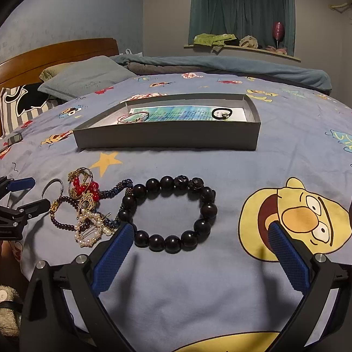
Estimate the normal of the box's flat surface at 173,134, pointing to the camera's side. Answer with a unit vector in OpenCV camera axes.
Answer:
x=-0.27, y=0.62, z=-0.74
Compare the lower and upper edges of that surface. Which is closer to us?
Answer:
The upper edge
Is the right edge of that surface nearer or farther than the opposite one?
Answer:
Nearer
